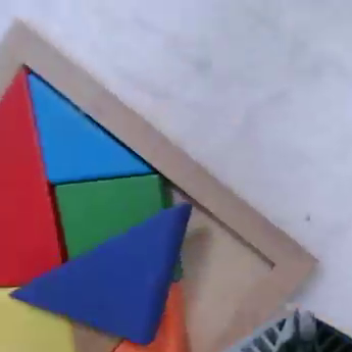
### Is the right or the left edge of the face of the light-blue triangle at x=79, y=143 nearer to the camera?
the right edge

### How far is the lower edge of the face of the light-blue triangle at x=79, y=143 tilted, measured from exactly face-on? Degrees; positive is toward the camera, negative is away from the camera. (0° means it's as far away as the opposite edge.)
4

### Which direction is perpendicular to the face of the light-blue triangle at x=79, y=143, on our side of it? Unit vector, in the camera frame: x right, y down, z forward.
x=-0.36, y=-0.01, z=-0.93

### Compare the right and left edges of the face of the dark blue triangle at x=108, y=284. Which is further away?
the left edge

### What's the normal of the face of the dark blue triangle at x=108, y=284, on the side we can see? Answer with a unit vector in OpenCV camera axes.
x=-0.41, y=0.00, z=-0.91

